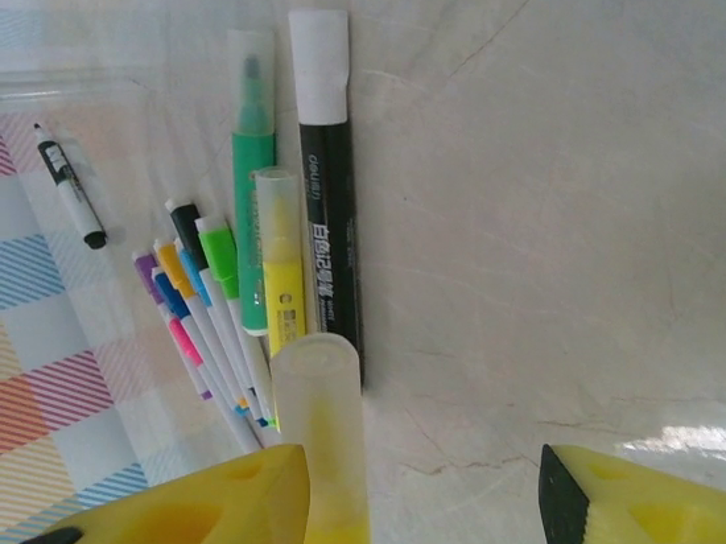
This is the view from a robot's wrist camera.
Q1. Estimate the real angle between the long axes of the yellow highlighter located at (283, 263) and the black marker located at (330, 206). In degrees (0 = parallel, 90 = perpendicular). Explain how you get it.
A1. Ends: upper (278, 169); lower (288, 355)
Axis, lower to upper (right, down, forward): (0.02, -0.88, -0.47)
Other ends: upper (313, 11); lower (347, 385)
Other axis, lower to upper: (-0.06, -0.92, -0.38)
Result: 7 degrees

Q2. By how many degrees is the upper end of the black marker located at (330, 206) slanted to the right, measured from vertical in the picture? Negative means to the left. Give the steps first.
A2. Ends: upper (313, 11); lower (347, 385)
Result: -5

